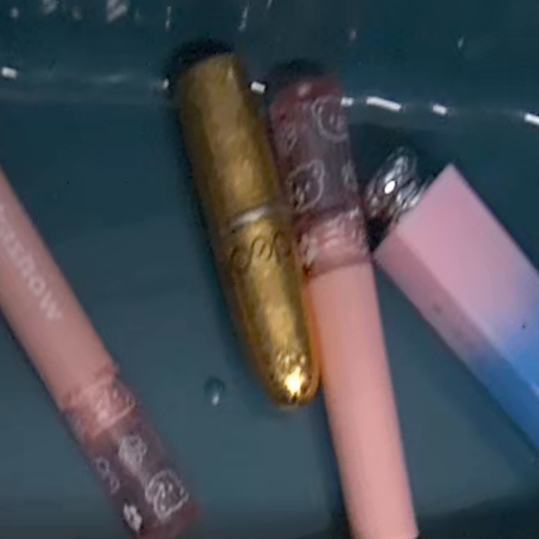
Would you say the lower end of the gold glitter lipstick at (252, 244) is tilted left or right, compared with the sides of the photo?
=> Right.
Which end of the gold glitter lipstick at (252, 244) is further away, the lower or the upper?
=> The upper end.
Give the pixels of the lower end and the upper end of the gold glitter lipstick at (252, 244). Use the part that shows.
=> (295, 408) and (203, 54)
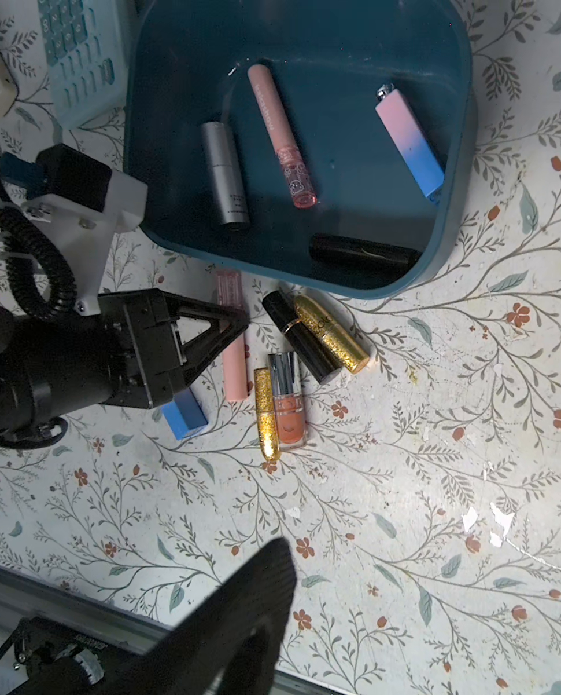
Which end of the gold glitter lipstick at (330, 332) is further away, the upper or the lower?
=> The upper end.
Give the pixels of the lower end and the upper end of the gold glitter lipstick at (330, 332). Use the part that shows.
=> (364, 368) and (293, 294)
